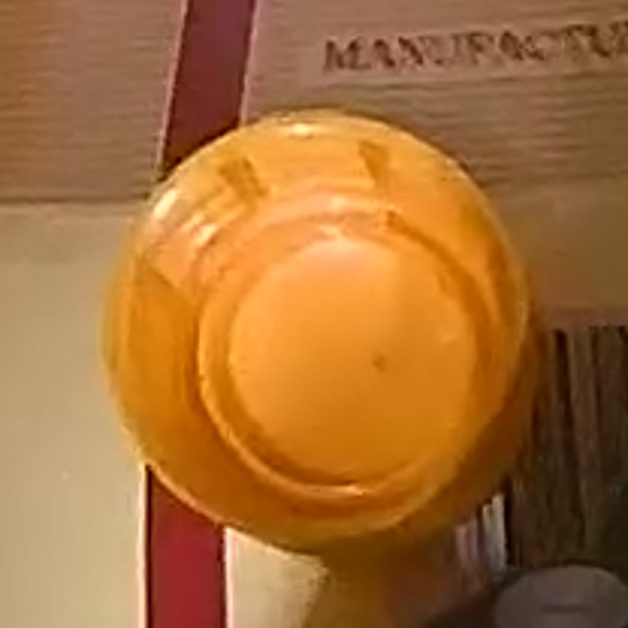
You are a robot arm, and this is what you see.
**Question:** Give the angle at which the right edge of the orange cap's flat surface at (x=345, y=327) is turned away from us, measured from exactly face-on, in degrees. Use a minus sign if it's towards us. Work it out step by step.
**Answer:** Normal (right, down, forward): x=-0.14, y=-0.03, z=-0.99
Result: -7

